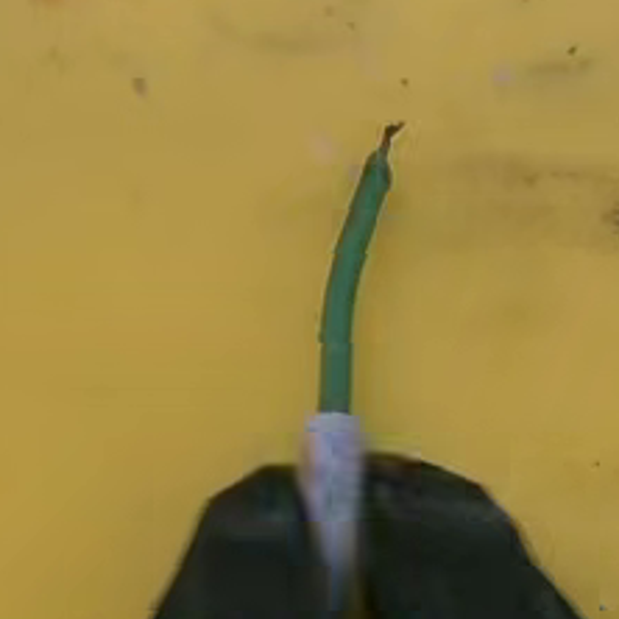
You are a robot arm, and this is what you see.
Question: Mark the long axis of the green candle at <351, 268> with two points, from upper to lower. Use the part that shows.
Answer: <384, 121> and <319, 410>

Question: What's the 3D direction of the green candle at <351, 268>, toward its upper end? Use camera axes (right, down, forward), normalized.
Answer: x=0.19, y=-0.80, z=0.56

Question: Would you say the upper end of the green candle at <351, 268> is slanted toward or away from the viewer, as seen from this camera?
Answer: away

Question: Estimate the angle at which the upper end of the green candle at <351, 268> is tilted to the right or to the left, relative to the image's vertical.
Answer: 13 degrees right

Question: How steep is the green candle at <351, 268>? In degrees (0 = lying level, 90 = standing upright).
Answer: 2 degrees

